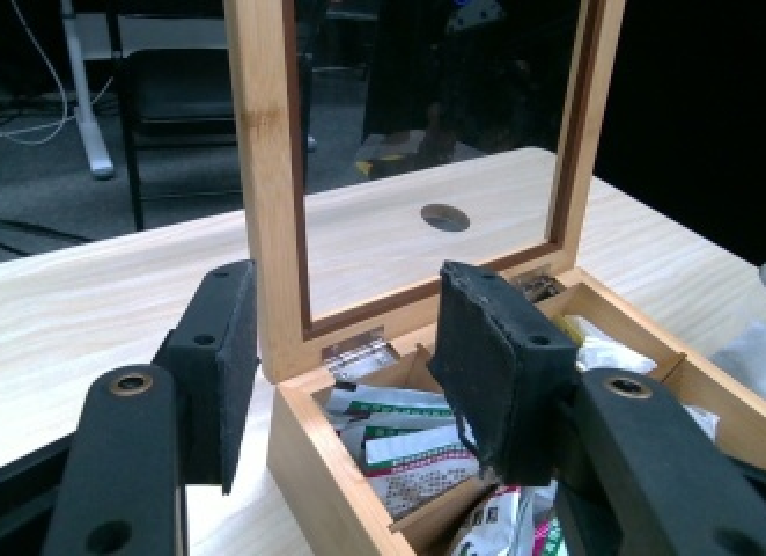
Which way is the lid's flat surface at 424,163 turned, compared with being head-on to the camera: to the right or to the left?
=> Right
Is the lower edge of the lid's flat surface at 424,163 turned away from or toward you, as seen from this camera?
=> Away
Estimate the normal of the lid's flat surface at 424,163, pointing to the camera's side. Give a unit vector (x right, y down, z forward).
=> x=0.62, y=0.34, z=-0.71
